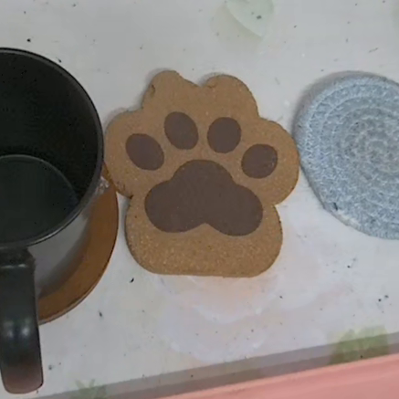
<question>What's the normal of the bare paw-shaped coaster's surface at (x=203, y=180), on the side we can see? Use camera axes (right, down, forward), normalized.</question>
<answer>[0.21, -0.35, -0.91]</answer>
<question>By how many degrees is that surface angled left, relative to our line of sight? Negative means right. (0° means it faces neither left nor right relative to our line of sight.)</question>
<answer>-13</answer>
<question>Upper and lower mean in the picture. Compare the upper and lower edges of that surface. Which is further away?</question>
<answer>the upper edge</answer>
